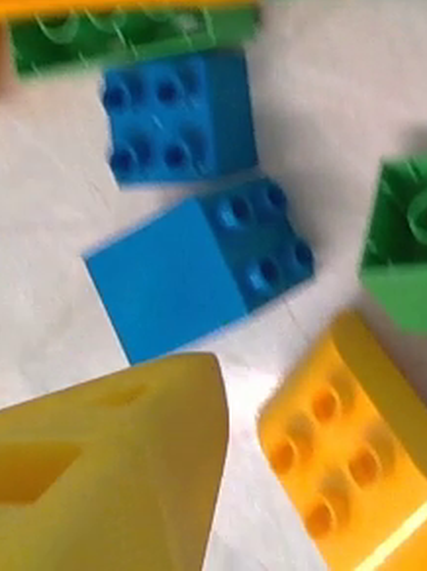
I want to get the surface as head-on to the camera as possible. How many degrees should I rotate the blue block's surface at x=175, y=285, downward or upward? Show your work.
Normal (right, down, forward): (-0.54, 0.28, -0.79)
Result: Turn it 20 degrees upward.
